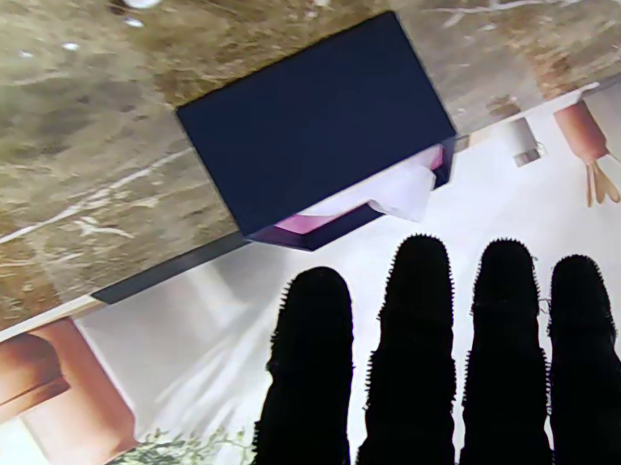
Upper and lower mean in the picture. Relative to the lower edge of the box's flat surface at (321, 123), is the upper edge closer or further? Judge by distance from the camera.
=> further
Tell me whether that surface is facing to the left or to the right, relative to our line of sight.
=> to the left
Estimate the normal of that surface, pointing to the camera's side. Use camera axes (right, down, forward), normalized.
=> (-0.29, -0.14, -0.95)
